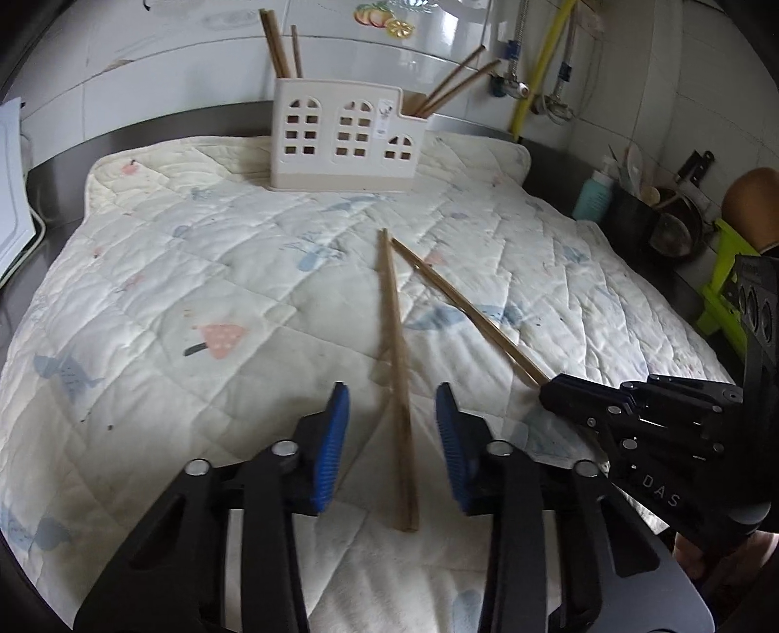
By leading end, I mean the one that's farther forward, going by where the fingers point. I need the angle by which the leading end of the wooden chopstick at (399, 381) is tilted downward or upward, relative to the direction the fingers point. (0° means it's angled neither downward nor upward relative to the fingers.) Up by 28 deg
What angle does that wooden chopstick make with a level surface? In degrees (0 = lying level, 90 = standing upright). 1 deg
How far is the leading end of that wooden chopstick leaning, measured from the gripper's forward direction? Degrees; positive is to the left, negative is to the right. 3
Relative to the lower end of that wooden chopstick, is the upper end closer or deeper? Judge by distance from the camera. Deeper
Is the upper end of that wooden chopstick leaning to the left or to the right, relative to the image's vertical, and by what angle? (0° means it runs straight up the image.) Left by 5 deg
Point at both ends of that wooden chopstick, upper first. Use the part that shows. (386, 228) and (412, 531)
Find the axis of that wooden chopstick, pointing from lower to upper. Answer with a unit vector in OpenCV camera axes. [-0.05, -0.69, 0.73]
